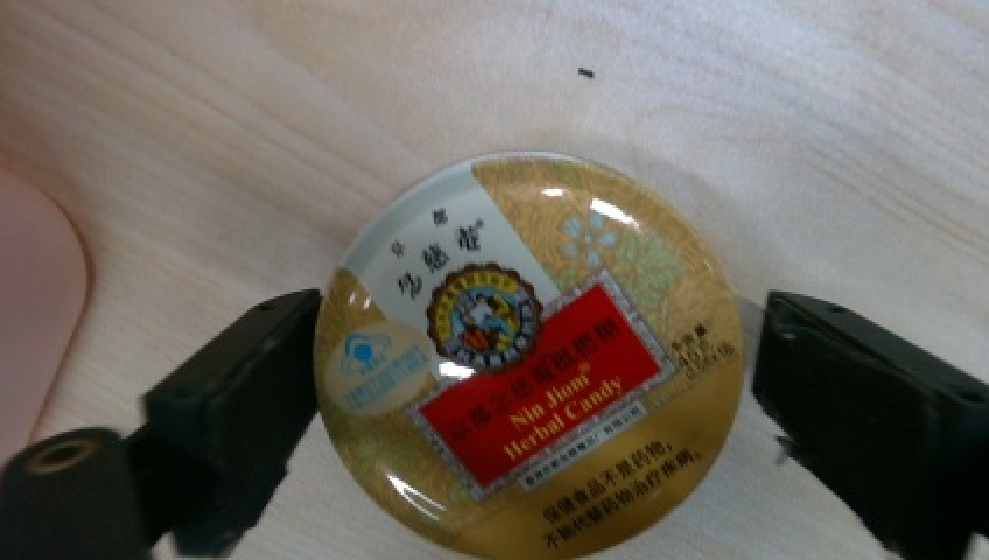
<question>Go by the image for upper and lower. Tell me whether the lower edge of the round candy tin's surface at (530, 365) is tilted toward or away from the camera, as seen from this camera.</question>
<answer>Away.</answer>
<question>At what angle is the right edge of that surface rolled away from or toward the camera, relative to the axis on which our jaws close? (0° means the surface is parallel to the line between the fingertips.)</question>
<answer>Toward by 2 degrees.</answer>
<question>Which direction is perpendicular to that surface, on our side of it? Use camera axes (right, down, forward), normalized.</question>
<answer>(-0.03, 0.19, -0.98)</answer>
